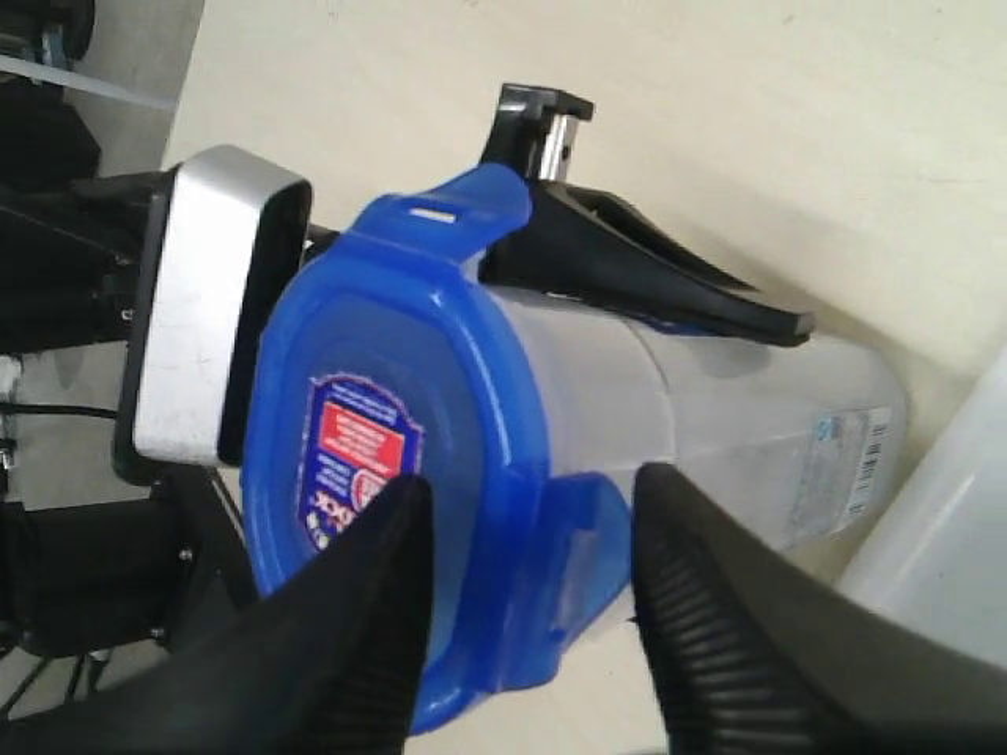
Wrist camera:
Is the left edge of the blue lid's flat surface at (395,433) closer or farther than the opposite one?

farther

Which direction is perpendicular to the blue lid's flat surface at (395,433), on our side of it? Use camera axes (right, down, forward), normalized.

x=-0.73, y=0.04, z=-0.68

